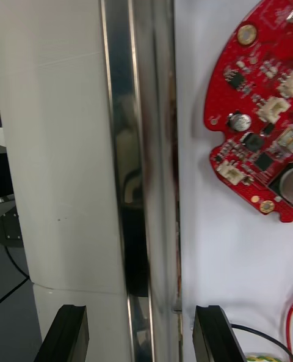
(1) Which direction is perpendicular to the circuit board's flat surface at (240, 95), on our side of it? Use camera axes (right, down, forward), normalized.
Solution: x=-0.03, y=0.29, z=-0.96
